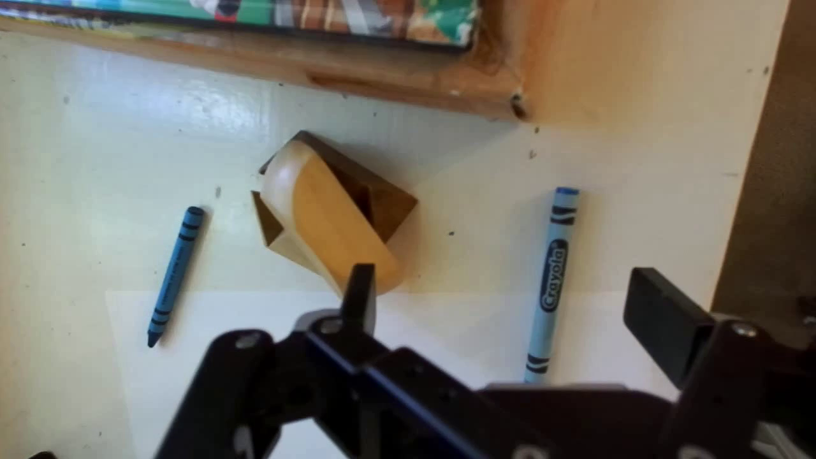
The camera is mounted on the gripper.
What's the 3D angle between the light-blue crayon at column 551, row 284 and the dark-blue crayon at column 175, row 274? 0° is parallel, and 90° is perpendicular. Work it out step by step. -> Ends: upper column 568, row 187; lower column 534, row 385
Axis, lower to upper (right, down, forward): x=0.09, y=-0.97, z=-0.23
Other ends: upper column 198, row 206; lower column 151, row 347
Other axis, lower to upper: x=0.41, y=-0.87, z=-0.27
Result: 20 deg.
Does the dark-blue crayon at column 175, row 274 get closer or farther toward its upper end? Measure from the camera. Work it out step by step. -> Ends: upper column 198, row 206; lower column 151, row 347
Axis, lower to upper (right, down, forward): x=0.41, y=-0.87, z=-0.27
Result: Closer.
